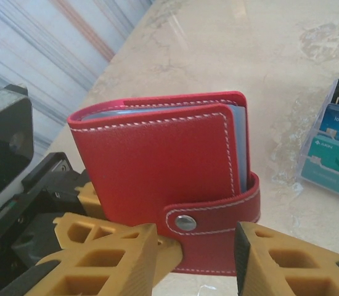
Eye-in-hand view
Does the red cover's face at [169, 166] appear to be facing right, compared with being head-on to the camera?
No.
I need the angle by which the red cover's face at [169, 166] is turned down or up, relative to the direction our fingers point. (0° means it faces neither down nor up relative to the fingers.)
1 degree down.
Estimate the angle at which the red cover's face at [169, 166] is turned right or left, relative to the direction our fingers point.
6 degrees left.
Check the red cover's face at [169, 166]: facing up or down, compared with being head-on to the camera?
Down.
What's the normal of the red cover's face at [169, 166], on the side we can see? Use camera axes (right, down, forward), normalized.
[-0.22, 0.48, -0.85]
